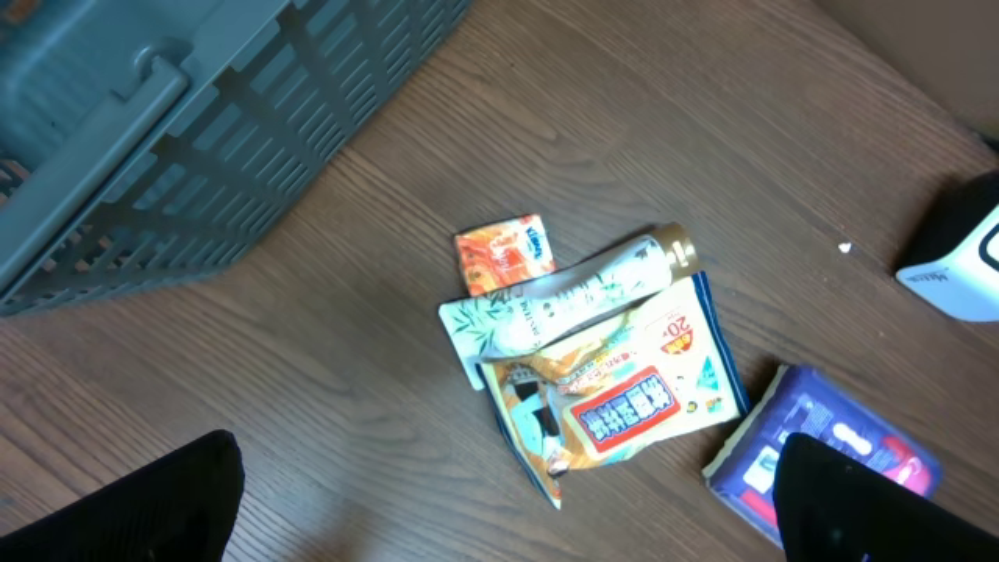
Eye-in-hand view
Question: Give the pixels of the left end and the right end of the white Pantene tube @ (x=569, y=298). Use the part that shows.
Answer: (x=452, y=347) and (x=692, y=246)

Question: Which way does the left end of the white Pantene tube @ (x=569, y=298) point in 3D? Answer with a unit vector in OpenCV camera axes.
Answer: (-0.92, 0.39, 0.05)

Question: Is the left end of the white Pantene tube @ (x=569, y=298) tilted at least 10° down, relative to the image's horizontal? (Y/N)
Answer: Y

